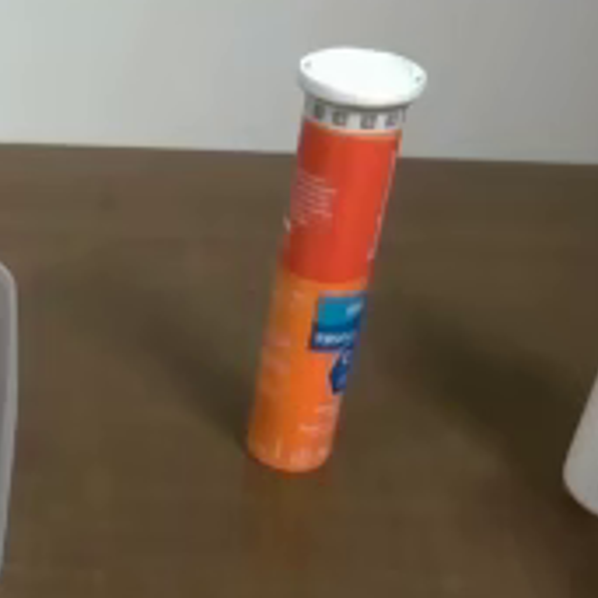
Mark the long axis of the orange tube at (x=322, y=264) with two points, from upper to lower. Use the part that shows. (x=361, y=51) and (x=283, y=470)
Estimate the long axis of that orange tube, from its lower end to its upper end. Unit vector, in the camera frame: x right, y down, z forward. x=0.14, y=-0.84, z=-0.53
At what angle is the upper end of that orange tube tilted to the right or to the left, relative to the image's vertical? right by 11 degrees
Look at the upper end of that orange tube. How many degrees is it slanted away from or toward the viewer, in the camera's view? toward by 31 degrees
